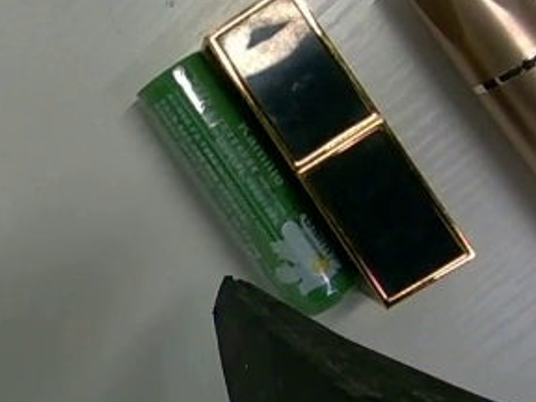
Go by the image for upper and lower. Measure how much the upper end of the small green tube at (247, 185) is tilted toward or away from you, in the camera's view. toward by 4 degrees
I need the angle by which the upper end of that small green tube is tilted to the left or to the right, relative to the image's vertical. left by 34 degrees
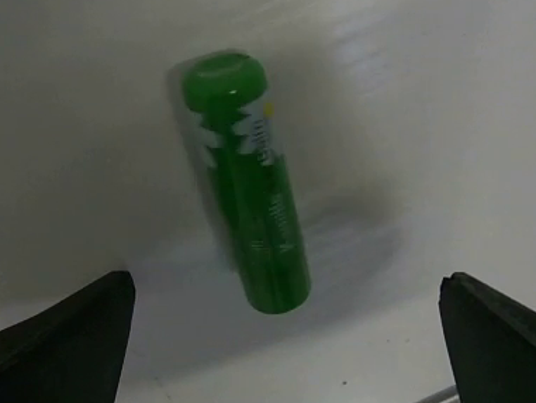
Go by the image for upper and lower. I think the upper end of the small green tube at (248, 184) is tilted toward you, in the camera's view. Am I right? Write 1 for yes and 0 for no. 1
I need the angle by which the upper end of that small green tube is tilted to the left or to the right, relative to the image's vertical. left by 15 degrees
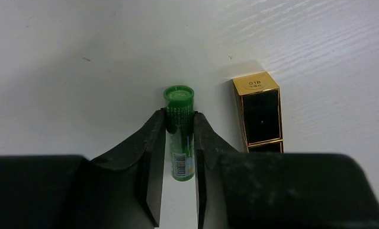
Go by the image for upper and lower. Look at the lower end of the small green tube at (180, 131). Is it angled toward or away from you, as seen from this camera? away
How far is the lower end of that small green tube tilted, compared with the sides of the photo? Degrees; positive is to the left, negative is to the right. -3
